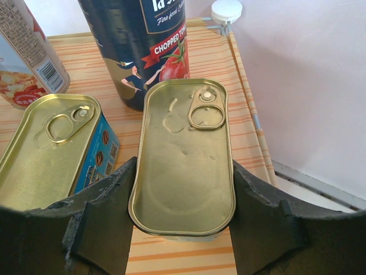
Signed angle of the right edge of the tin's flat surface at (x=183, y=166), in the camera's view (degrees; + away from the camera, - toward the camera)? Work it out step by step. Normal (right, down, forward): [-0.12, -0.51, -0.85]
Result: -7
